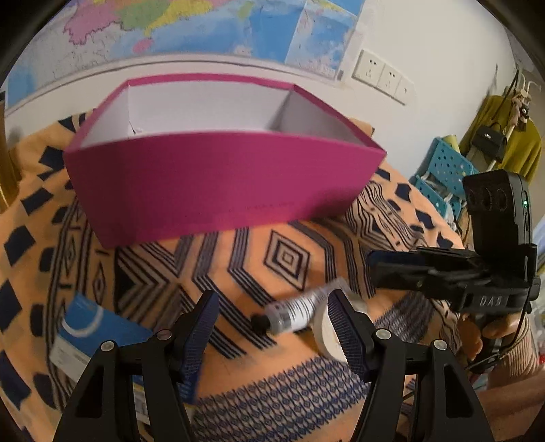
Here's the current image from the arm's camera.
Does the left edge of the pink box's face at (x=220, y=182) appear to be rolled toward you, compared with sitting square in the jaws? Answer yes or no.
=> yes
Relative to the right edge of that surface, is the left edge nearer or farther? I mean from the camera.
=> nearer
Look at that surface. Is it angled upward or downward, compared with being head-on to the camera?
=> down
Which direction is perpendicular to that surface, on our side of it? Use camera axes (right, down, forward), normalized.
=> x=0.36, y=0.75, z=-0.55
